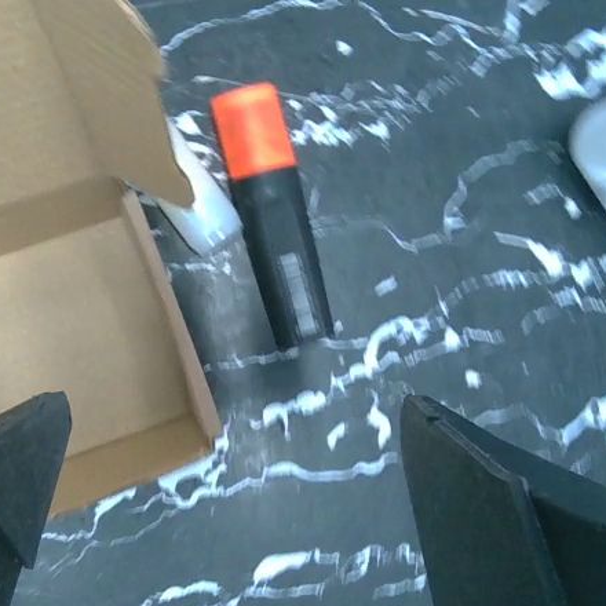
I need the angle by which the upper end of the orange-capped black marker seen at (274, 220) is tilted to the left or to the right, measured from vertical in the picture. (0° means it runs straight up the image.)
14 deg to the left.
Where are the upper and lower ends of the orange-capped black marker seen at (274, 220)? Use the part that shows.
(241, 88) and (304, 343)
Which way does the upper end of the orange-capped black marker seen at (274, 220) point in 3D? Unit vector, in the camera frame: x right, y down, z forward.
(-0.24, -0.96, -0.14)
